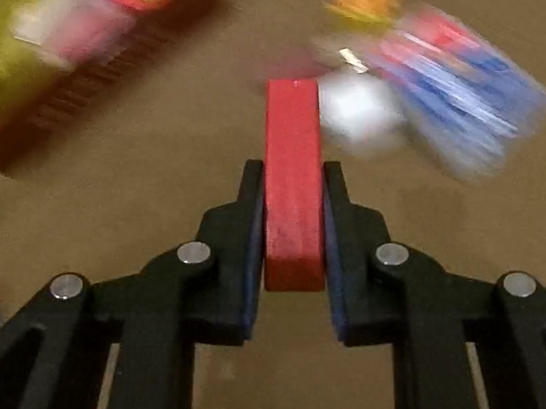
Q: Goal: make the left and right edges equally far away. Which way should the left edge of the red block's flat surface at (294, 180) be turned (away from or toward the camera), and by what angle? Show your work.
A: Normal (right, down, forward): [-0.16, -0.32, -0.93]
Result: turn it toward the camera by 7 degrees
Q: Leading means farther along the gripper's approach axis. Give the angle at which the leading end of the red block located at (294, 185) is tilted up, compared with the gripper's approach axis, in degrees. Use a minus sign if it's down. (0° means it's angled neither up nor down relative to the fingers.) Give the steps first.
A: Ends: upper (294, 79); lower (294, 291)
Axis, lower to upper (right, down, forward): [0.02, -0.95, 0.32]
Fingers: [0.04, -0.58, 0.82]
Result: 36
